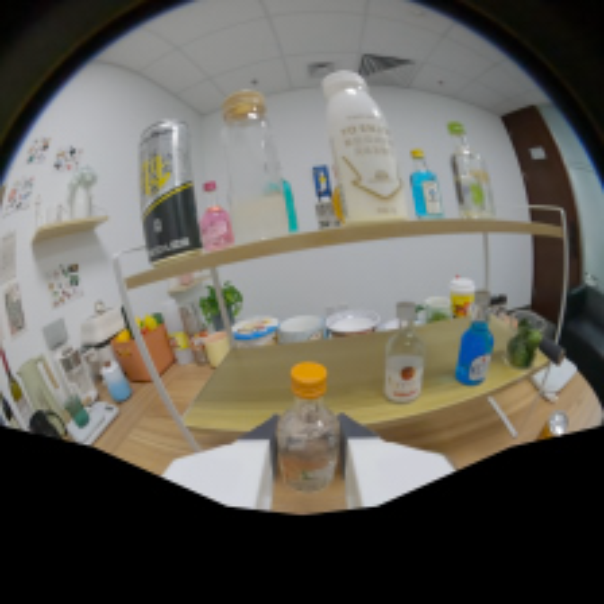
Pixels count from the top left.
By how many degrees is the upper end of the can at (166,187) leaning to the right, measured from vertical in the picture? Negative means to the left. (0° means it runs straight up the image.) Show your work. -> Ends: upper (165,119); lower (177,258)
Result: -5
